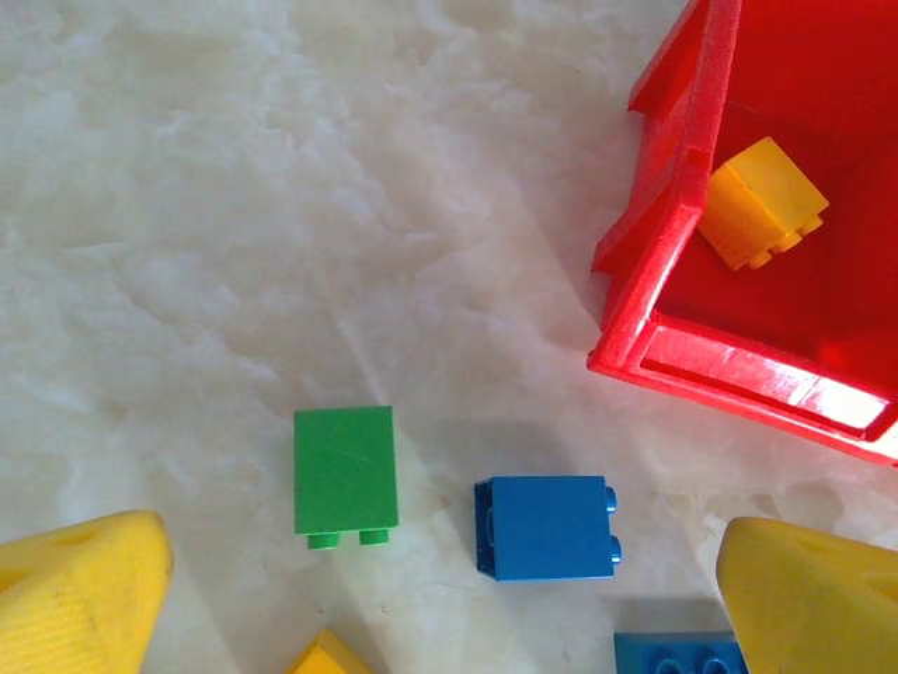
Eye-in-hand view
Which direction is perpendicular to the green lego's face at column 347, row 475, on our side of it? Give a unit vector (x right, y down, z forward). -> x=0.12, y=-0.30, z=-0.94
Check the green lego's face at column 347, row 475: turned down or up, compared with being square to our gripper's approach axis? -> up
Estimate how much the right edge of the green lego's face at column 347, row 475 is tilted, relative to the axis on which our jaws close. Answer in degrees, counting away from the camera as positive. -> 6
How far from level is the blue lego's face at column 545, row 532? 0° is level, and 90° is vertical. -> 1°
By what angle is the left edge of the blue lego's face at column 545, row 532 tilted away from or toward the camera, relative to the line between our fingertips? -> toward the camera by 7°
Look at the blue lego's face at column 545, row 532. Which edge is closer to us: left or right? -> the left edge
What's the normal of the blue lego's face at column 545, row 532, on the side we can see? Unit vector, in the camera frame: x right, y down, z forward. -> x=0.13, y=-0.32, z=-0.94
